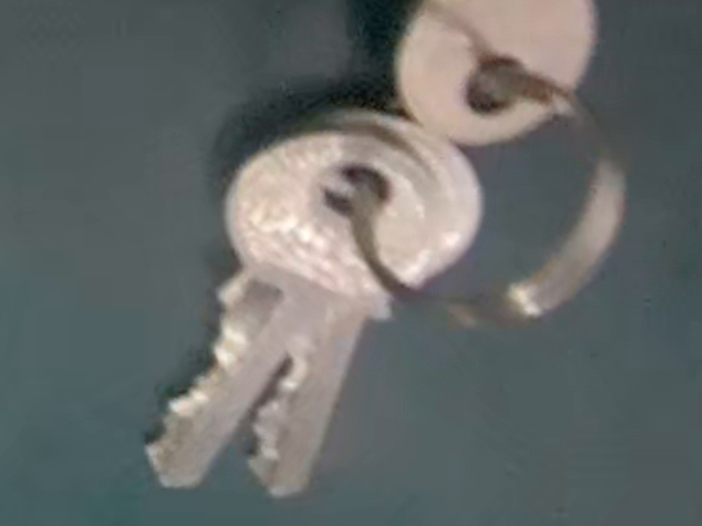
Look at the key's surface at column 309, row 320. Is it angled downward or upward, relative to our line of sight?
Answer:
Downward
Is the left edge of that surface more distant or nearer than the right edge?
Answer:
Nearer
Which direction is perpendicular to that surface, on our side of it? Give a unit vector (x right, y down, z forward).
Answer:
[0.32, 0.67, -0.67]
